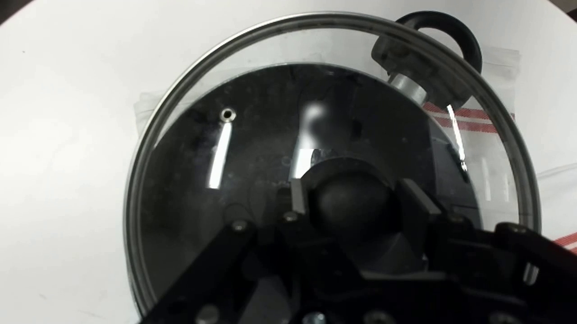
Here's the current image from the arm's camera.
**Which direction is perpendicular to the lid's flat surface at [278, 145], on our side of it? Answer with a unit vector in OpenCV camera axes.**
[0.08, -0.08, -0.99]

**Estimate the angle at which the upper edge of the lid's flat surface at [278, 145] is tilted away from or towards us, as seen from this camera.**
7° away.

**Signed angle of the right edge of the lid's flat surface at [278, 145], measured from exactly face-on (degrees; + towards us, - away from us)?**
-3

